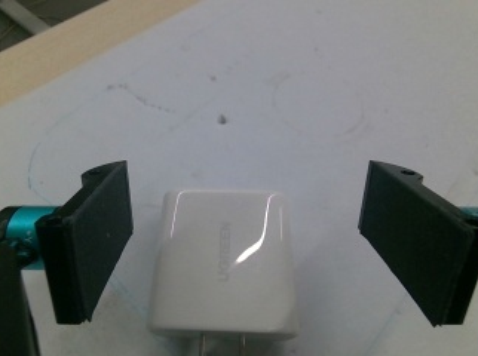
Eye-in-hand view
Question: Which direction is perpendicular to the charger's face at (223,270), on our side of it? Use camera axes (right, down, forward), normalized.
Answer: x=0.05, y=-0.52, z=-0.85

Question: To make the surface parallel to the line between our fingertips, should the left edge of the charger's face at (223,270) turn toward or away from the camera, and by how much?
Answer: 0°

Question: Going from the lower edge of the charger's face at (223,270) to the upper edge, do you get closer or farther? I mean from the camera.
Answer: Farther

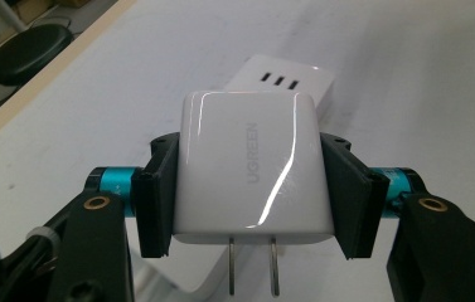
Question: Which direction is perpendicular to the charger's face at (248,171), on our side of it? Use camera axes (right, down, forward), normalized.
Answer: x=-0.01, y=-0.35, z=-0.94

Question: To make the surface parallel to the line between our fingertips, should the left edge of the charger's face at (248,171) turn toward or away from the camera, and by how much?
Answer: Turn it 4° toward the camera

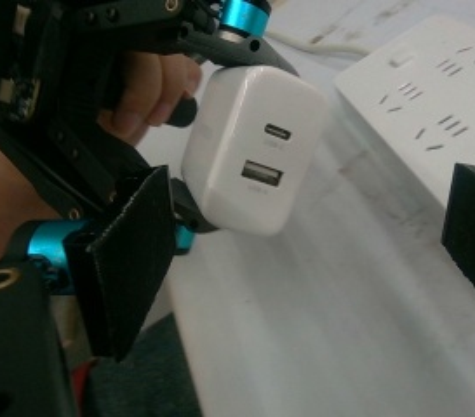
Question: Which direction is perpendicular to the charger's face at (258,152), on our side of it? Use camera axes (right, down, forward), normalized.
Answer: x=0.14, y=0.31, z=-0.94

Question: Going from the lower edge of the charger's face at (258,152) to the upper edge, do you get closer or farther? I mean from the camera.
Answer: Closer

